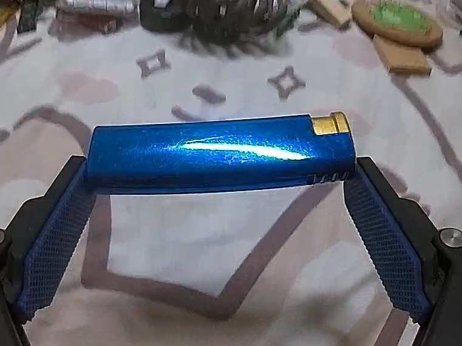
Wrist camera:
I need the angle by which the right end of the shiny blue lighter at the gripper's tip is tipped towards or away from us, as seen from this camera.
Towards us by 3°
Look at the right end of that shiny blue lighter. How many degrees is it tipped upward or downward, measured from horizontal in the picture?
Upward by 3°
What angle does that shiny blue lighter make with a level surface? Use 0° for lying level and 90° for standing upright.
5°
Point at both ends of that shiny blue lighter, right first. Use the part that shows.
(354, 145) and (81, 160)
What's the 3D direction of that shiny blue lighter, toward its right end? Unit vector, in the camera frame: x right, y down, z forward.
x=1.00, y=-0.06, z=-0.01
